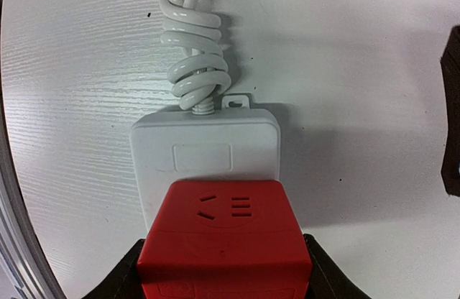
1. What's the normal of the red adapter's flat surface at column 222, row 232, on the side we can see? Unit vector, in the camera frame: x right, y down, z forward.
x=0.00, y=-0.93, z=-0.36
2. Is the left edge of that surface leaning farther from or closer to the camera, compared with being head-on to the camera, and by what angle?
1 degree farther from the camera
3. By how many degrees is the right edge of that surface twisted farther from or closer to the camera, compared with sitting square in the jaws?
0 degrees
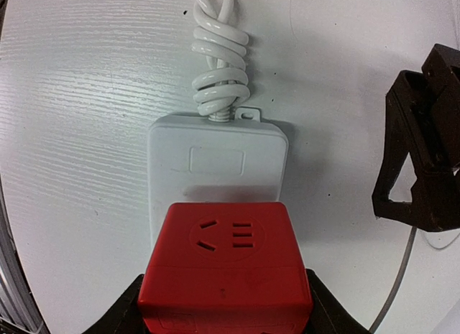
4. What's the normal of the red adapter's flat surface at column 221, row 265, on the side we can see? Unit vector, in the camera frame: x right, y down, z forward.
x=0.01, y=-0.90, z=-0.44
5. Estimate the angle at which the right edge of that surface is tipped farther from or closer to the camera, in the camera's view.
0 degrees
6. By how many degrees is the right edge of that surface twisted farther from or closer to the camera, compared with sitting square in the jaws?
1 degree farther from the camera
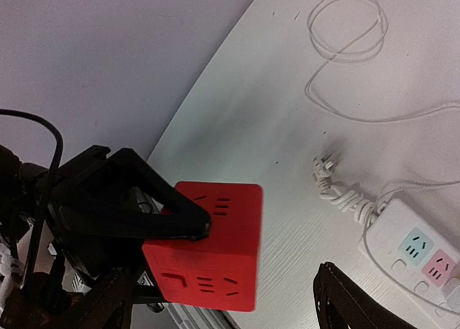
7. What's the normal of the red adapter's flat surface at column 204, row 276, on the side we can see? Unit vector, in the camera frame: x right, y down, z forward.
x=-0.15, y=0.47, z=-0.87
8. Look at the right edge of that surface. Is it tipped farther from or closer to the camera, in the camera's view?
Closer to the camera
